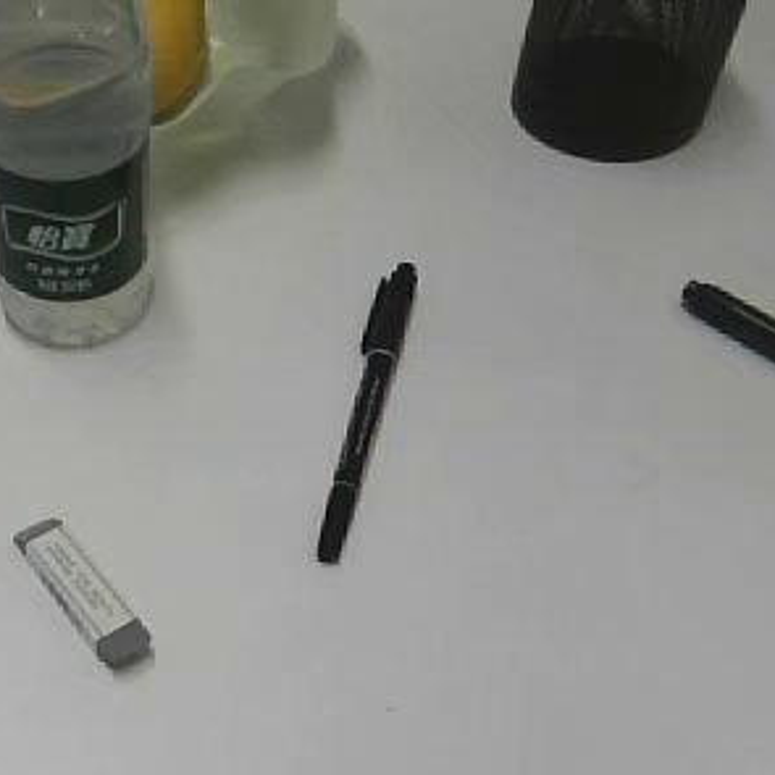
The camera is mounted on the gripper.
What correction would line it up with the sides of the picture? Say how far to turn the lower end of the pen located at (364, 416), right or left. Turn it right by 14°
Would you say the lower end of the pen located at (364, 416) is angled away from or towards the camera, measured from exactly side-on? Towards
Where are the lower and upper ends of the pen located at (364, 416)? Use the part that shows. (326, 564) and (403, 262)
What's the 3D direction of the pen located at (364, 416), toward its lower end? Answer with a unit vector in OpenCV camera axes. x=-0.15, y=0.70, z=-0.70
